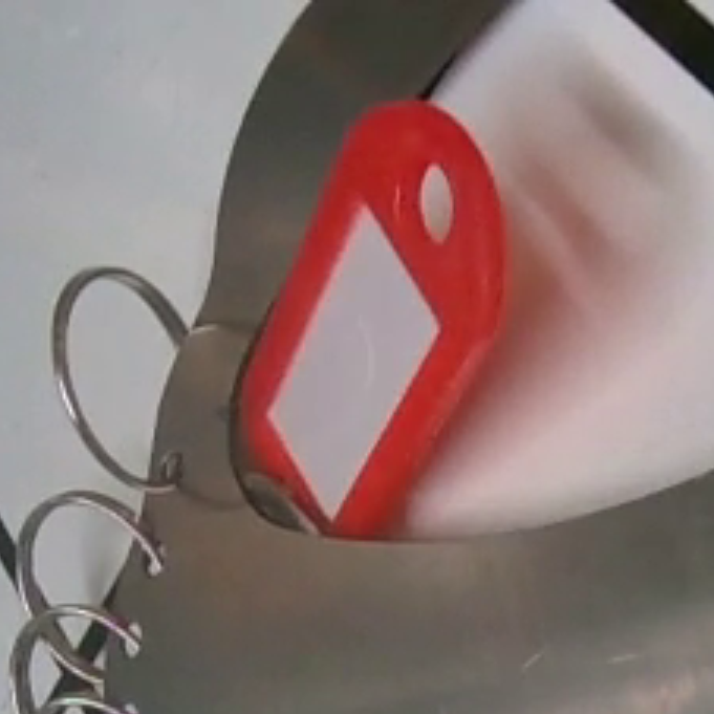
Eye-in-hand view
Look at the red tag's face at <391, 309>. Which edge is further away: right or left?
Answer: the left edge
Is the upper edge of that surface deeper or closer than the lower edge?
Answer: closer
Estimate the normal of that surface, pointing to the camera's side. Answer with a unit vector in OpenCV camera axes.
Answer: [-0.83, 0.13, -0.54]
